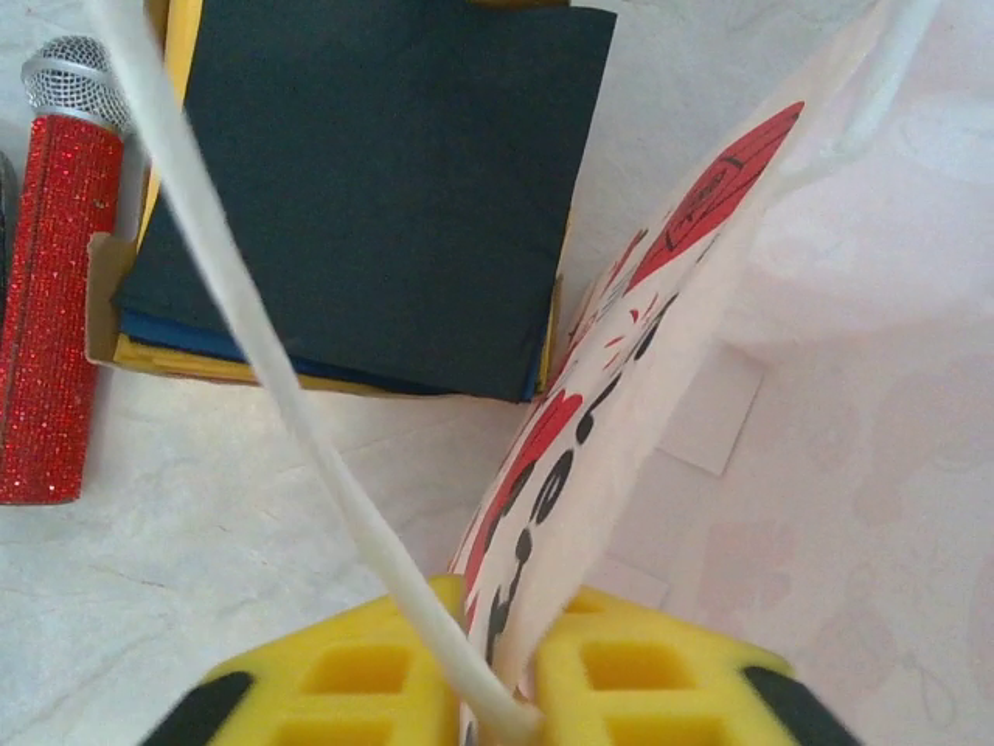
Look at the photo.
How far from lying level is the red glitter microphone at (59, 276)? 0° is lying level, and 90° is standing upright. 4 degrees
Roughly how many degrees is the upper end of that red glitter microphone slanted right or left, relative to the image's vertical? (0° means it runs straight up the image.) 5 degrees right
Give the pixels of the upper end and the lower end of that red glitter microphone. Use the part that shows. (80, 35) and (40, 505)
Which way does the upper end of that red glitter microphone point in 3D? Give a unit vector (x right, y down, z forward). (0.04, -1.00, 0.07)
